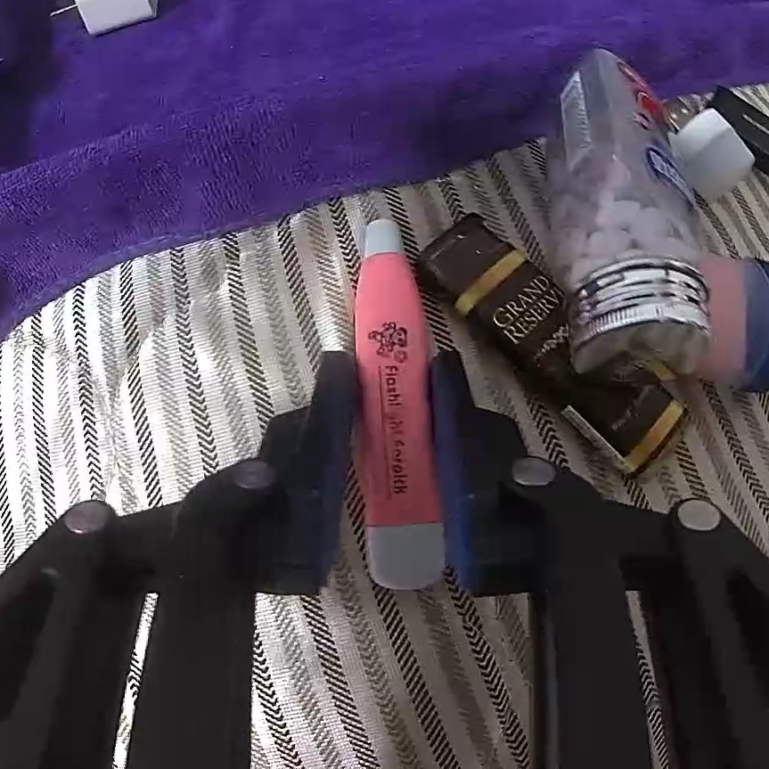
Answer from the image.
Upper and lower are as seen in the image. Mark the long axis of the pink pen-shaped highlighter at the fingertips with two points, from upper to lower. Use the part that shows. [380, 220] and [411, 591]
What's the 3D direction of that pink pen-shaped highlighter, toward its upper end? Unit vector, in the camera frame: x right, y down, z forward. [-0.07, -0.97, 0.23]
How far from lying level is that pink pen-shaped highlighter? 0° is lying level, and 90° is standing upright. 1°.
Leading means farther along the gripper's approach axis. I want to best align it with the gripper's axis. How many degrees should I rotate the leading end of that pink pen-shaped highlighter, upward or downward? Turn it down by 45°.
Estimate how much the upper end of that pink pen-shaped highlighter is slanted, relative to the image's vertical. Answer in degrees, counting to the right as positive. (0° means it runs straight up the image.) -5
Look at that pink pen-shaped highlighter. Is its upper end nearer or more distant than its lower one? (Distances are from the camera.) More distant.
